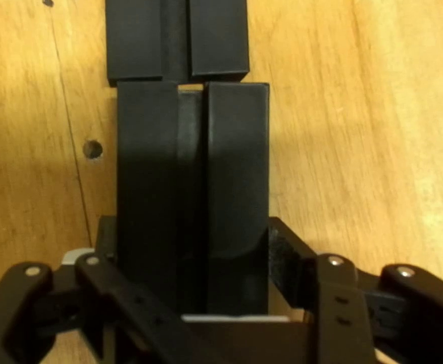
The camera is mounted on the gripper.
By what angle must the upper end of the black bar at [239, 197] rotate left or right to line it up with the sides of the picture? turn it left by 1°
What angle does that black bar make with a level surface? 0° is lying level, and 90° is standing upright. 2°
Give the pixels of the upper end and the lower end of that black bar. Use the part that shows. [241, 80] and [237, 315]
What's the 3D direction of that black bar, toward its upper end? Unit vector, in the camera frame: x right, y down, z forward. x=0.02, y=-1.00, z=0.02
